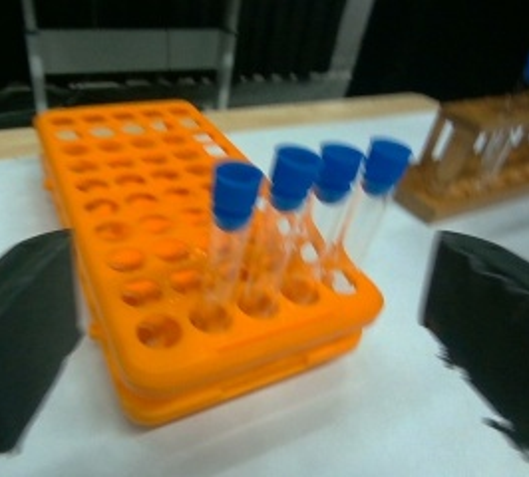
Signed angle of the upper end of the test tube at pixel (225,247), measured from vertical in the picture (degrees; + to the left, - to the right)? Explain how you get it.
Ends: upper (242,162); lower (208,331)
Result: -11
